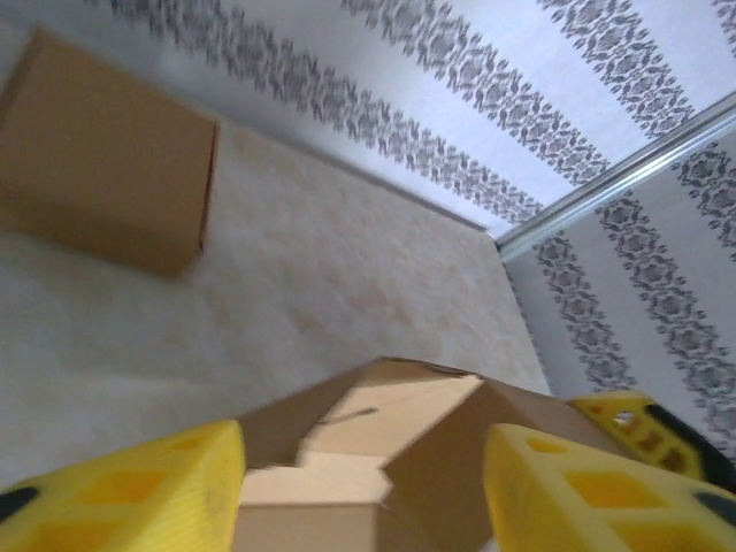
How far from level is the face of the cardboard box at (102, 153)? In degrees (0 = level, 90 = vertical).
1 degree

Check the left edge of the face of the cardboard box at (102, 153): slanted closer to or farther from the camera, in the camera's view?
closer

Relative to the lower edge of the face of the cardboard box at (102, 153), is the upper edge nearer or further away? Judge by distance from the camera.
further away

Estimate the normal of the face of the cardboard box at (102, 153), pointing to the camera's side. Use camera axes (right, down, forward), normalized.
(0.67, -0.46, -0.59)

